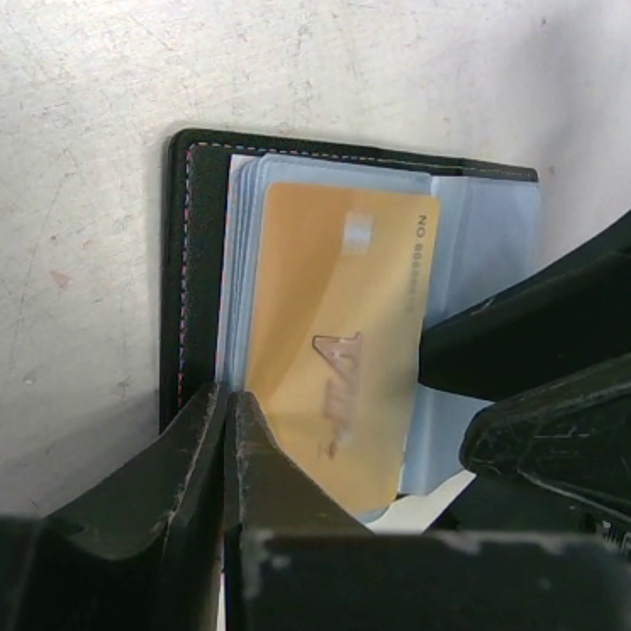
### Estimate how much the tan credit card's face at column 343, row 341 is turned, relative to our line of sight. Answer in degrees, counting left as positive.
-42

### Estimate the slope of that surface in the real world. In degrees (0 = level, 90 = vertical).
8°

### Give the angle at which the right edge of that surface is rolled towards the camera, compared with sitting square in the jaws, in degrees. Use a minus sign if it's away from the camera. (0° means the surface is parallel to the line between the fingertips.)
-34

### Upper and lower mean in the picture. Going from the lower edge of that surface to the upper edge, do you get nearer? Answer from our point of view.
yep

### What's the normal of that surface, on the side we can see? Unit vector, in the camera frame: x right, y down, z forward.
[0.62, 0.18, -0.76]

